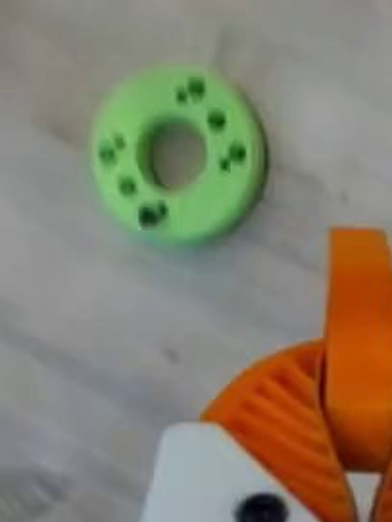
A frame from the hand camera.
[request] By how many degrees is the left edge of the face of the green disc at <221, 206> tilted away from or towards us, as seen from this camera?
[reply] Away by 16 degrees.
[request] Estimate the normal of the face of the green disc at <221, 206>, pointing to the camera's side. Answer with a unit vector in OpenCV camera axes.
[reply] [-0.31, -0.03, -0.95]
